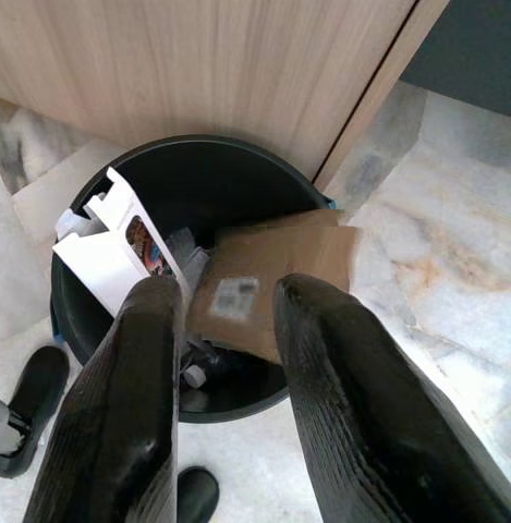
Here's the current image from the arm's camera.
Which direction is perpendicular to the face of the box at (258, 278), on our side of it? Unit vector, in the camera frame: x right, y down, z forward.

[-0.77, -0.28, -0.57]

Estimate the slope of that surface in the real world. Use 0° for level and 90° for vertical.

57°

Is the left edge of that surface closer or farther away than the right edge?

Farther away

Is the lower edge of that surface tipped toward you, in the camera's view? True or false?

True

